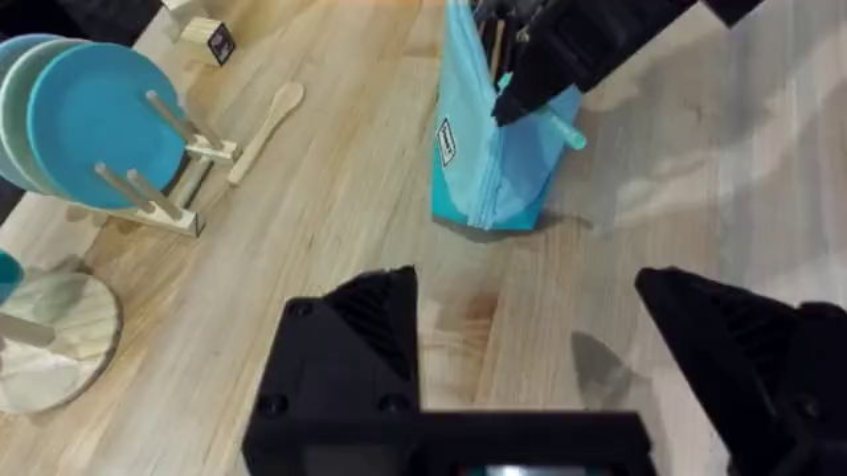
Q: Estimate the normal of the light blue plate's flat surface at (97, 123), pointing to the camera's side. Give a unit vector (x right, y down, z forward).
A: [0.92, 0.19, -0.34]
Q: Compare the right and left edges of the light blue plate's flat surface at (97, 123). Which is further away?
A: Right.
